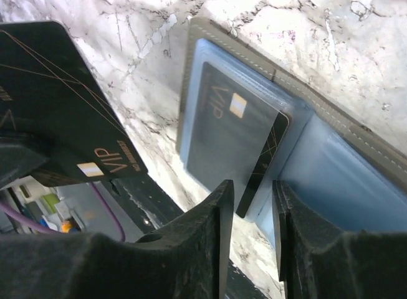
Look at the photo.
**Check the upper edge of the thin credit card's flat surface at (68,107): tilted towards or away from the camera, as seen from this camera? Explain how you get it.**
Normal (right, down, forward): x=0.05, y=0.75, z=-0.66
Result: Towards.

